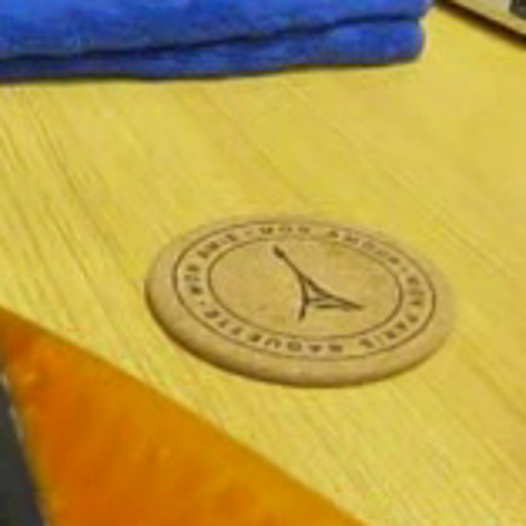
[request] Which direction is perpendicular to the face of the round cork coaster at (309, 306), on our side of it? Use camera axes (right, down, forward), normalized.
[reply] x=0.12, y=-0.84, z=-0.54
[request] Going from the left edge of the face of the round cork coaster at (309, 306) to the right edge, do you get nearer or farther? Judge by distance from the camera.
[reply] farther
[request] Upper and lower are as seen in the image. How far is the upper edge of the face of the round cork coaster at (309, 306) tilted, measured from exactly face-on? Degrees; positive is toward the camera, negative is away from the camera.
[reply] -55
